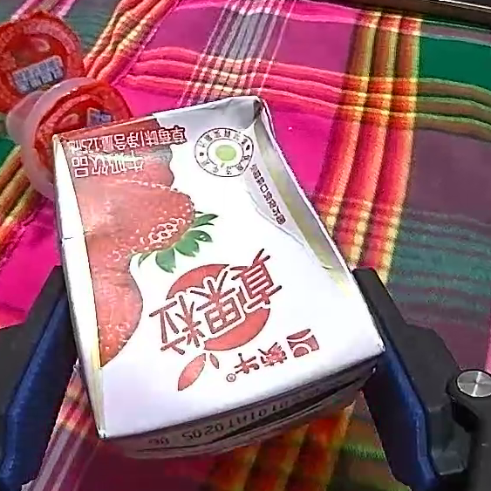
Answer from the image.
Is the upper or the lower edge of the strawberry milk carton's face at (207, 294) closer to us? The lower edge
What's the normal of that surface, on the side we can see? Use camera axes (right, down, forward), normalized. x=0.02, y=-0.54, z=-0.84
